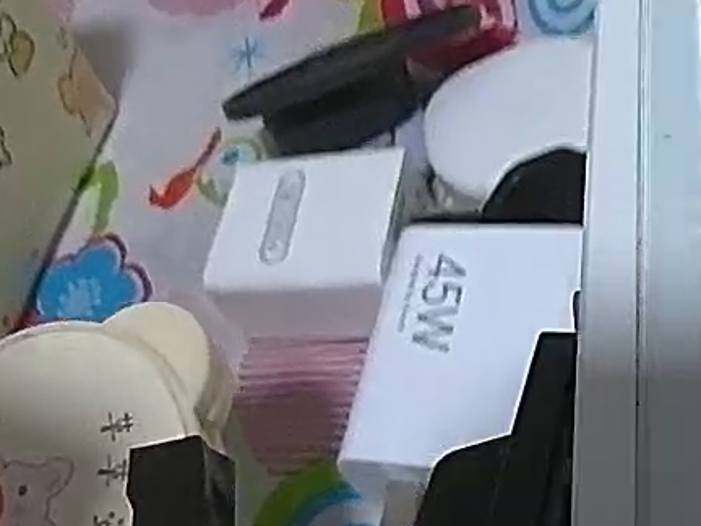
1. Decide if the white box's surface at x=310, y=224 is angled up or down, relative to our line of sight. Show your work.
Normal (right, down, forward): (-0.35, -0.57, -0.74)
Result: up
